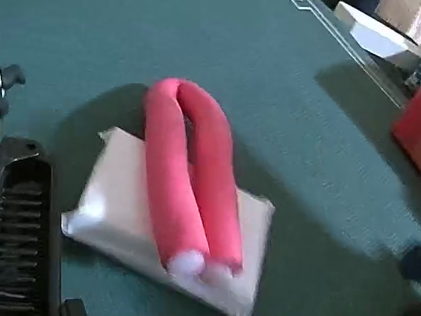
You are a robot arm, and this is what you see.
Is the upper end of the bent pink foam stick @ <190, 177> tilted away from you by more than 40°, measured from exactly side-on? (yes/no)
yes
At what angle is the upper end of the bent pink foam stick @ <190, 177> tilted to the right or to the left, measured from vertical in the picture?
4° left
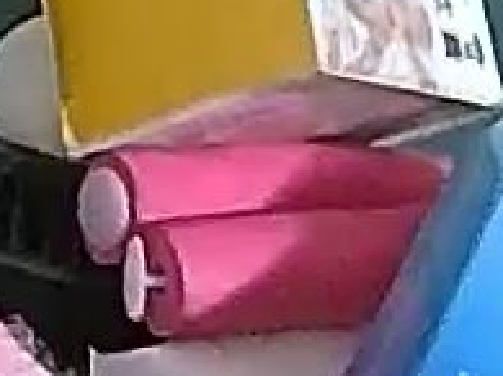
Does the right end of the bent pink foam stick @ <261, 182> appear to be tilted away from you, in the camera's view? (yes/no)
yes
